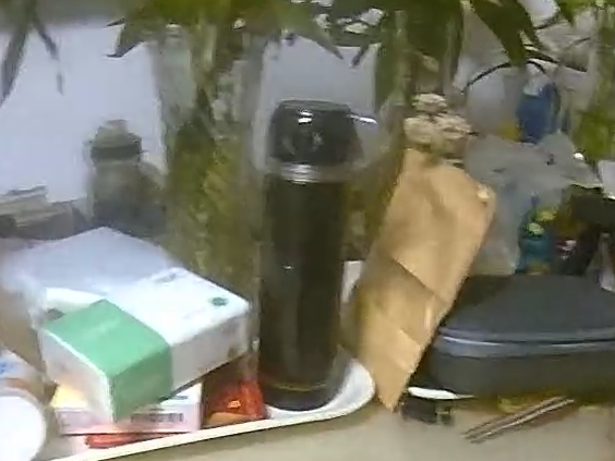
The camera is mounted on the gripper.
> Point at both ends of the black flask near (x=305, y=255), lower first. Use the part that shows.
(x=295, y=409) and (x=314, y=102)
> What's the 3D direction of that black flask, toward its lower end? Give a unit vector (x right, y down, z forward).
x=-0.06, y=0.95, z=0.31
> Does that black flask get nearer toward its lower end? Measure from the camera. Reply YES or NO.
NO
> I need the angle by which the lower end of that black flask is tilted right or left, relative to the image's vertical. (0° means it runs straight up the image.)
Left by 4 degrees
